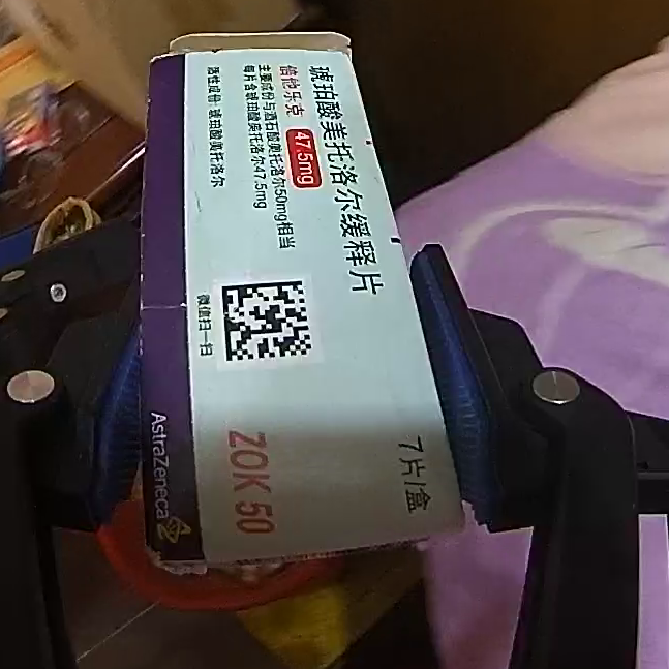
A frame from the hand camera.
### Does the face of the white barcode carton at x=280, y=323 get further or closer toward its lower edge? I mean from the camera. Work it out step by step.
Normal (right, down, forward): (0.11, -0.42, -0.90)
Result: closer

